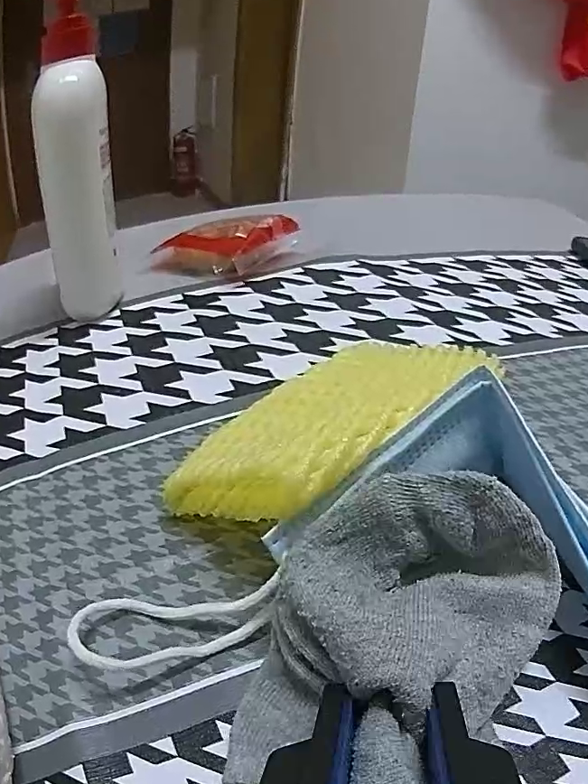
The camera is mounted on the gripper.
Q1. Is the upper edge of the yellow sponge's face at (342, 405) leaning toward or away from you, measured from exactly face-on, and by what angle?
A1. away from me by 67 degrees

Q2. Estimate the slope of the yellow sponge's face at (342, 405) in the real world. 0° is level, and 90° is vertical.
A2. 17 degrees

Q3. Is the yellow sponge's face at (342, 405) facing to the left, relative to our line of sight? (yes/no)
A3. yes

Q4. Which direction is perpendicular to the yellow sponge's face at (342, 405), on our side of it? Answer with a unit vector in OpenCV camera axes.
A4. x=-0.17, y=-0.92, z=-0.34

